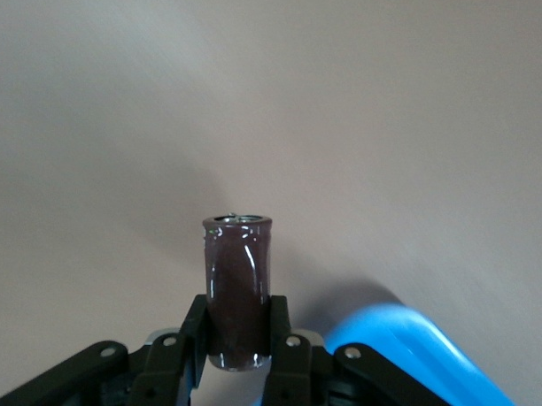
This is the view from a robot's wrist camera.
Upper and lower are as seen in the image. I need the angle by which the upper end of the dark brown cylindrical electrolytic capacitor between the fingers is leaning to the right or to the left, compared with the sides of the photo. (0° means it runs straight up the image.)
1° to the left
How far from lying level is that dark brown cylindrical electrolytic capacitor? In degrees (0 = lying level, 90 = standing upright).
0°
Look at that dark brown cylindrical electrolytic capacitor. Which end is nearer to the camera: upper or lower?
The upper end
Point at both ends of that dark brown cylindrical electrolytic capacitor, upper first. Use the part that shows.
(x=238, y=214) and (x=239, y=370)
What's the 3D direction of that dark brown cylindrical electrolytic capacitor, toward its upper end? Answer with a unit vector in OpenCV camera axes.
[0.00, -1.00, -0.07]
